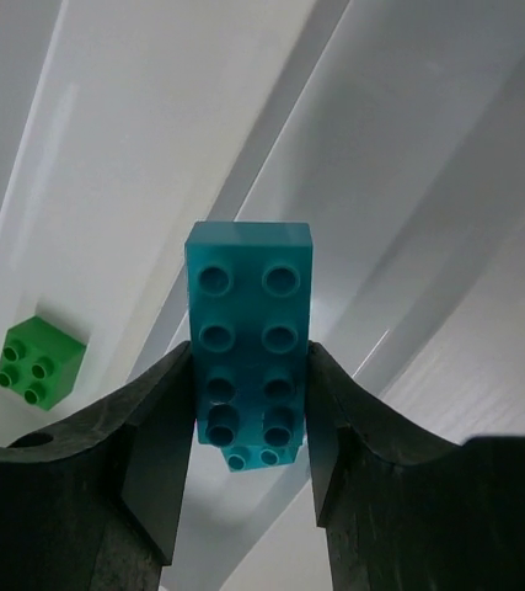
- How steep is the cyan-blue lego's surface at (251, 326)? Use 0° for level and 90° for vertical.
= 15°
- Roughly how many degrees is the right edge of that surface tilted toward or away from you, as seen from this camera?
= Toward by 2°
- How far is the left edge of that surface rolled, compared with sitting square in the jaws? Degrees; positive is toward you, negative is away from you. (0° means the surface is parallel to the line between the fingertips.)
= 0
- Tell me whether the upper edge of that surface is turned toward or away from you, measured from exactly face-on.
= Toward
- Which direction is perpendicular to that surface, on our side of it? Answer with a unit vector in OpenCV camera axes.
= [-0.01, 0.42, -0.91]
